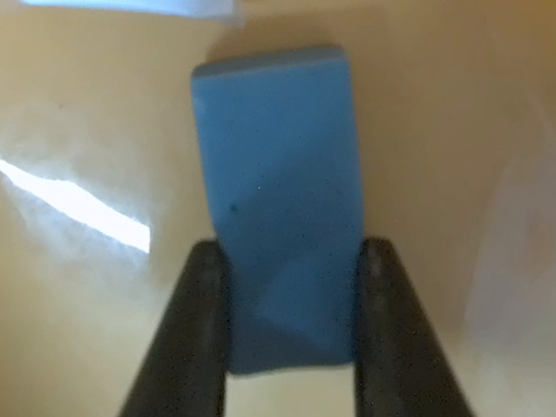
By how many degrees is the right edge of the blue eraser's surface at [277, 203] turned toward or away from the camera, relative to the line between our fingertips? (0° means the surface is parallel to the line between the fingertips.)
0°

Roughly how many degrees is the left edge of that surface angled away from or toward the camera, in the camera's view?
0°

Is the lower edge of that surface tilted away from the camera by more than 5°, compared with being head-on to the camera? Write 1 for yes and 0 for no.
1

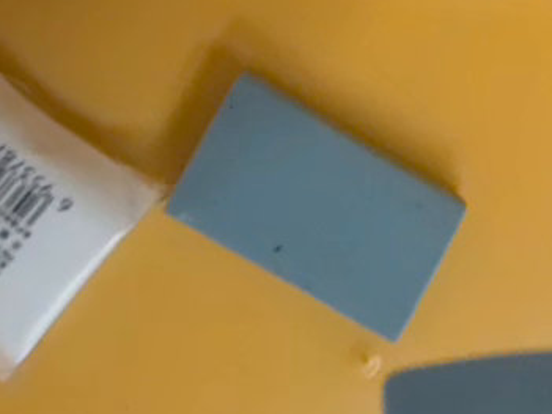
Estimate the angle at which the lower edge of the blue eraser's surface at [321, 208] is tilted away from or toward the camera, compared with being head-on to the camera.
Away from the camera by 11°

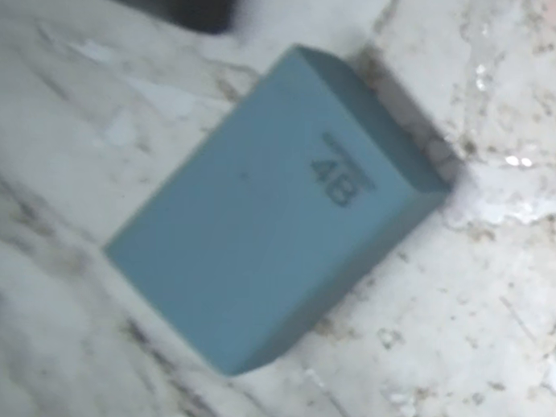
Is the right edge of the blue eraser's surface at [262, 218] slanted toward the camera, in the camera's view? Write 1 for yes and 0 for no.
1

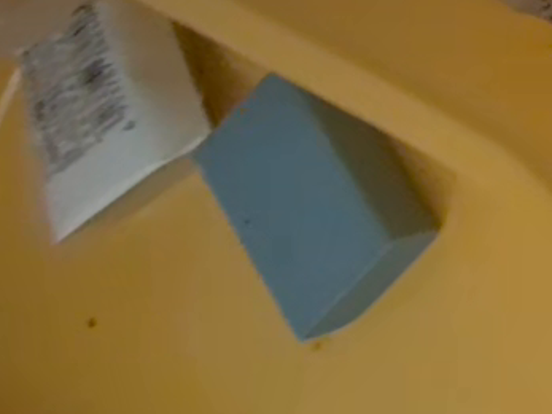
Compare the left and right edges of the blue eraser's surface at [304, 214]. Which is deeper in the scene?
The left edge

